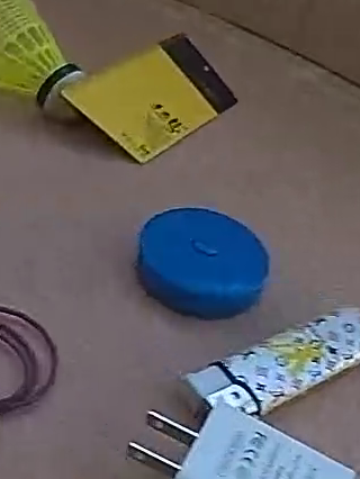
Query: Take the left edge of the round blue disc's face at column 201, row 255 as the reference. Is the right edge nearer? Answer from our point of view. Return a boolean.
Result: false
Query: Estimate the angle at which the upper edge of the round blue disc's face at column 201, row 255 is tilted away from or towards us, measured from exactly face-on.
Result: 47 degrees away
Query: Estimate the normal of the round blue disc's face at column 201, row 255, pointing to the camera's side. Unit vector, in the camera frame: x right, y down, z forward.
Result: x=0.18, y=-0.73, z=-0.65
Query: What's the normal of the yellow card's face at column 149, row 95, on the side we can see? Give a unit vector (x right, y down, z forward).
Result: x=0.56, y=-0.39, z=-0.73
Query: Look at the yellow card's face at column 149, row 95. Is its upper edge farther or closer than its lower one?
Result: farther
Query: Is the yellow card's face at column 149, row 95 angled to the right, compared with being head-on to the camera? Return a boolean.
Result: true
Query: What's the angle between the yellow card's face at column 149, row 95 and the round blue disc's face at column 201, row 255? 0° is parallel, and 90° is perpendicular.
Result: 30 degrees
